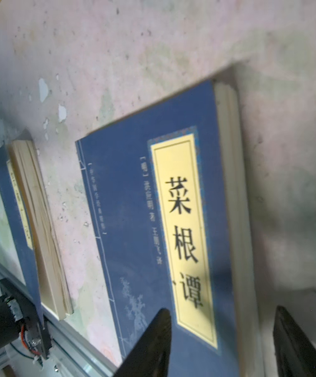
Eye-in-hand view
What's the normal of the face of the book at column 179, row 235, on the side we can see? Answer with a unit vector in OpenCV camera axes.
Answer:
x=-0.78, y=0.14, z=-0.61
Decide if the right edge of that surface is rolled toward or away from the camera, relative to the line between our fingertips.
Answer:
Toward the camera.
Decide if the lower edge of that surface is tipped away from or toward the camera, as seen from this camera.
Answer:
Away from the camera.
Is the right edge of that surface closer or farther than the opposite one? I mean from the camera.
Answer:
Closer.
